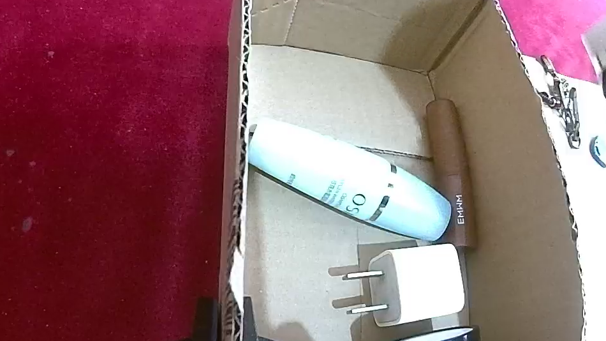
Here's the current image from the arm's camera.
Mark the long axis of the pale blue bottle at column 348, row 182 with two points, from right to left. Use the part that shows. column 447, row 227 and column 247, row 140
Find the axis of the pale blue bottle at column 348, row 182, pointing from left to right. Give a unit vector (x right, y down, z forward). x=0.92, y=0.37, z=0.10
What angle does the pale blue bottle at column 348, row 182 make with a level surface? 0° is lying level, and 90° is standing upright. 2 degrees
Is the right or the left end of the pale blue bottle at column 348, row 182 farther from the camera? right
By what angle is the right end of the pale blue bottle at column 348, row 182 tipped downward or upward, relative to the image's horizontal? down by 23 degrees
